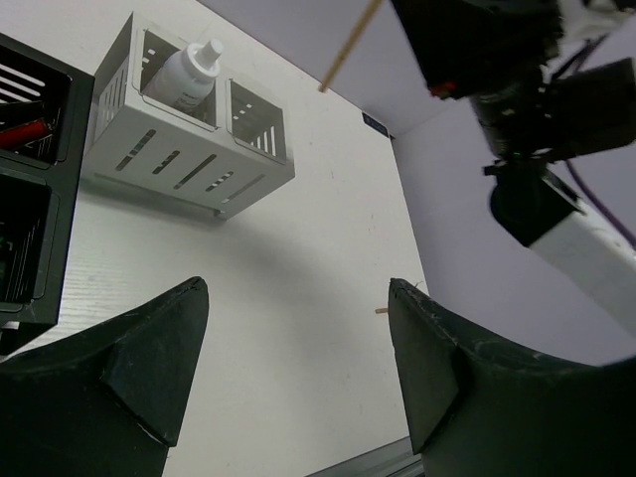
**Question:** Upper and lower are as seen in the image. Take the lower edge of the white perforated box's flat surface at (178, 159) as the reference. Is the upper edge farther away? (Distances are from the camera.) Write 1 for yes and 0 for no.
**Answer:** 0

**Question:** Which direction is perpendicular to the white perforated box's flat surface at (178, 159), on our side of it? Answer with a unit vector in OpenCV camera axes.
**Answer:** (0.12, 0.92, -0.38)

